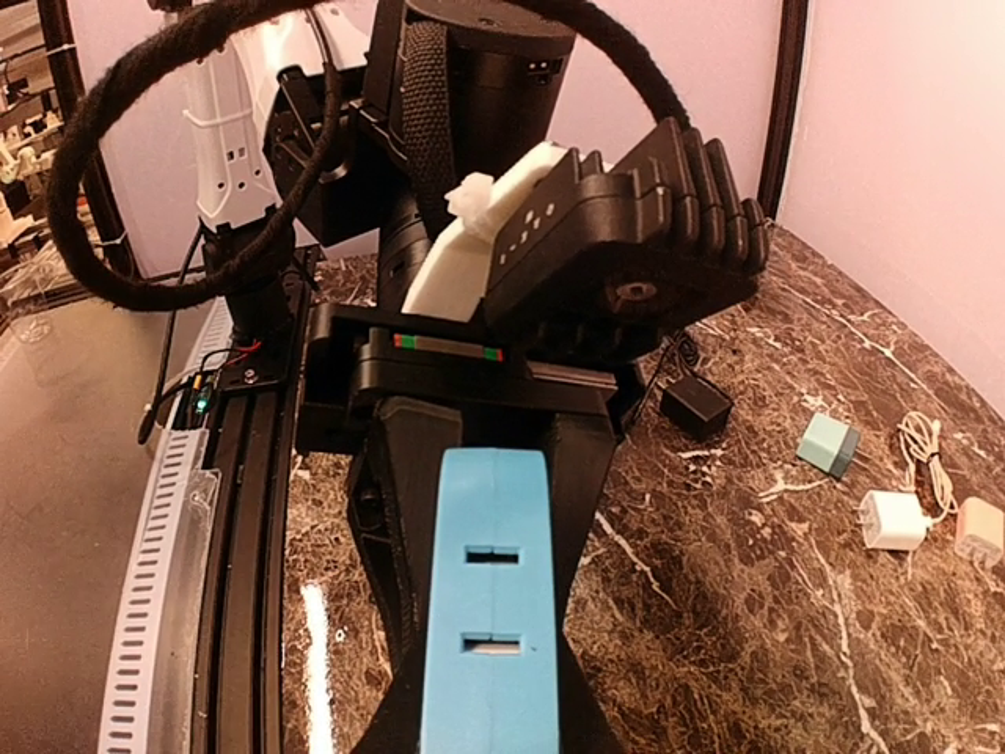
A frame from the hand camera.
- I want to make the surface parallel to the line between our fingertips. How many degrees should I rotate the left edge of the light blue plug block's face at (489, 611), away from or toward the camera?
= turn it 3° away from the camera
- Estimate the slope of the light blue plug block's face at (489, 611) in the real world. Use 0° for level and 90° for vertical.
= 6°
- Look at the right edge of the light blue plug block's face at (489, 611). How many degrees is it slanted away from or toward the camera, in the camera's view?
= 3° away
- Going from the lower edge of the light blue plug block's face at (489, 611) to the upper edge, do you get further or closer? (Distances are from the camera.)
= further
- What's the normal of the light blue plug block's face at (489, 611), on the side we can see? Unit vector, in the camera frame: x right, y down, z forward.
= [0.06, -0.73, -0.69]
